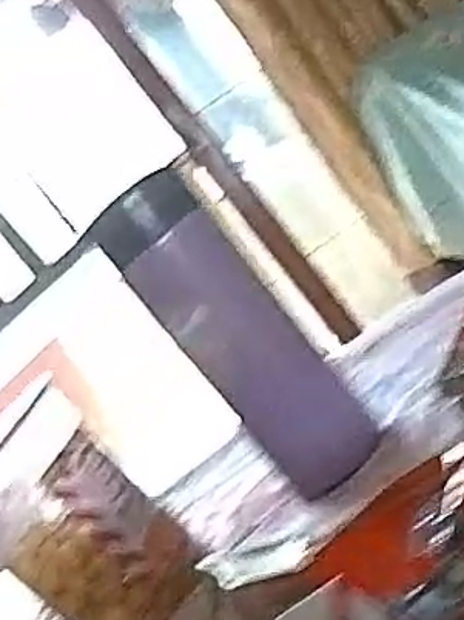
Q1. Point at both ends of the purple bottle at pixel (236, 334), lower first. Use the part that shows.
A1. (350, 476) and (125, 193)

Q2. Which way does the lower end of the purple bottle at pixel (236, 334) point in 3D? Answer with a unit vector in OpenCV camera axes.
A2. x=0.62, y=0.78, z=0.08

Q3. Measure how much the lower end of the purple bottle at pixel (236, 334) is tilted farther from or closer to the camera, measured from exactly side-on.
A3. 6 degrees farther.

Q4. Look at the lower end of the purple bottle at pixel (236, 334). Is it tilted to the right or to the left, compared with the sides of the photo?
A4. Right.

